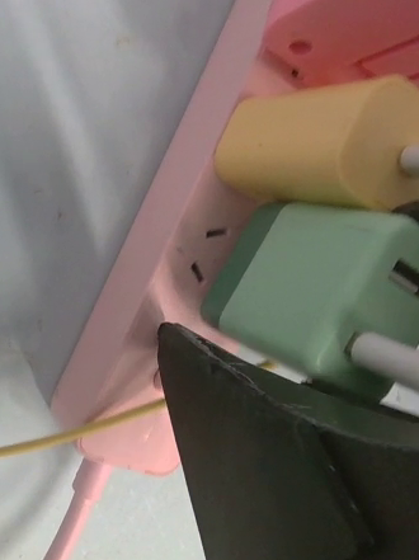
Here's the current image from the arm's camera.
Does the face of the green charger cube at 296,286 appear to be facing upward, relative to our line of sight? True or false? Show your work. Normal (right, down, forward): (-0.66, -0.38, -0.64)
Result: true
